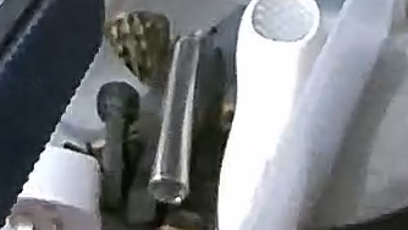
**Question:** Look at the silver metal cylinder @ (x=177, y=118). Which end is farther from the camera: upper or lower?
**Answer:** upper

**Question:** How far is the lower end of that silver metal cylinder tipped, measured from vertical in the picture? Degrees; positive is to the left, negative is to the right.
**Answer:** 8

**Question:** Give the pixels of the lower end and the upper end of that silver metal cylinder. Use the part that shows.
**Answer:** (x=167, y=205) and (x=190, y=31)

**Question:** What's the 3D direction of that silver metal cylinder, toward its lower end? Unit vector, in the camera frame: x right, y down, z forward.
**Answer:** [-0.07, 0.65, -0.76]

